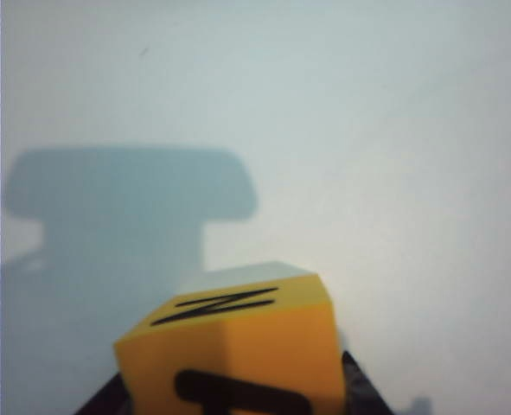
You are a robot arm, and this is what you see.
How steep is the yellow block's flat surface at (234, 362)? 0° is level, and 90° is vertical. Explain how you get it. Normal (right, down, forward): [-0.06, -0.01, -1.00]
Up: [-0.07, -0.04, -1.00]
Result: 2°
